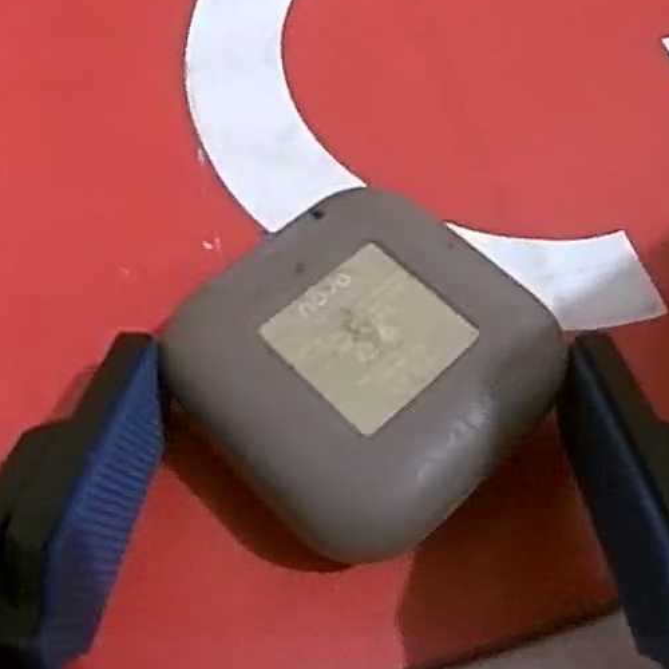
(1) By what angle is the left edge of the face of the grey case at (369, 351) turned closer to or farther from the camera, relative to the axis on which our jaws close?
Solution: 0 deg.
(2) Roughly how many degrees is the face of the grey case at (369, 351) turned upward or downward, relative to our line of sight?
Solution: 26 deg upward.
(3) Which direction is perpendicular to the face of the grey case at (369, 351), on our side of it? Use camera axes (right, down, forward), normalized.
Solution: (-0.02, -0.46, -0.89)
